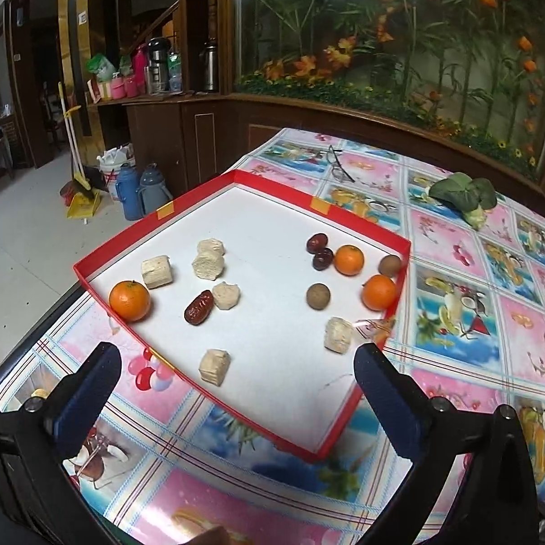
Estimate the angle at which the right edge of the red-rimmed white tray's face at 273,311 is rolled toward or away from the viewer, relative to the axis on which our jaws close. Away by 1°
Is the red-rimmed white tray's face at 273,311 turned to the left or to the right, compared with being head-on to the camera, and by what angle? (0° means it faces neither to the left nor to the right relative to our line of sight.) Right by 9°
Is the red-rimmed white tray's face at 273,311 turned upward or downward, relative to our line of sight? Up
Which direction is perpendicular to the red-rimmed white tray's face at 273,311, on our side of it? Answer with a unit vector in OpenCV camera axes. x=0.12, y=-0.70, z=-0.70
